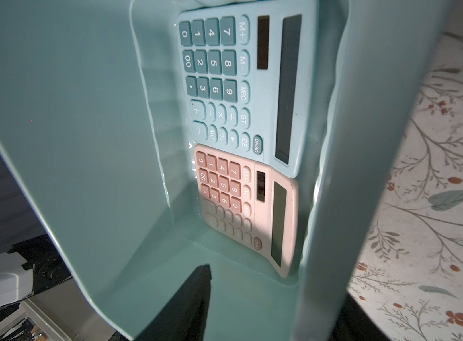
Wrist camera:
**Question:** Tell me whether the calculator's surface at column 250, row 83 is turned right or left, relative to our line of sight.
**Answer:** left

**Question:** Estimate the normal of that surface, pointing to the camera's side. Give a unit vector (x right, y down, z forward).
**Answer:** (-0.61, 0.37, -0.70)

